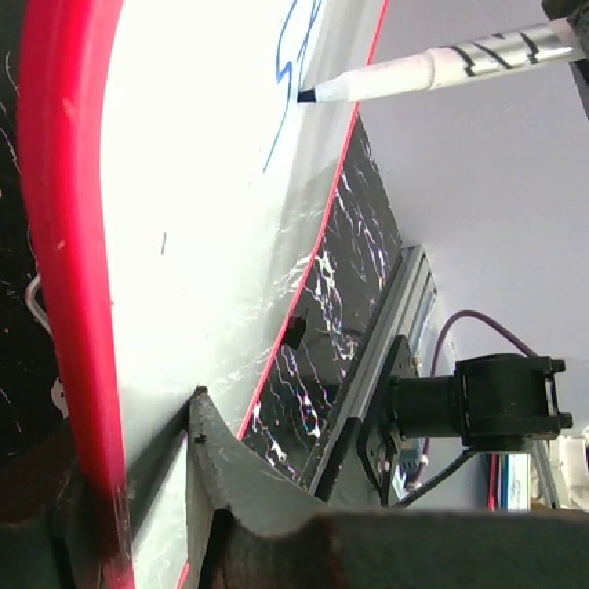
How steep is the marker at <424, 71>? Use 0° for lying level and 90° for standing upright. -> 60°
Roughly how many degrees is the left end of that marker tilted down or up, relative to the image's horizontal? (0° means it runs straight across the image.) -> down by 12°
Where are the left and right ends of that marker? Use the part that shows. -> <297, 97> and <586, 35>
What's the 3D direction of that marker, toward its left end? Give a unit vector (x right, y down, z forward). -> x=-0.99, y=0.13, z=-0.06
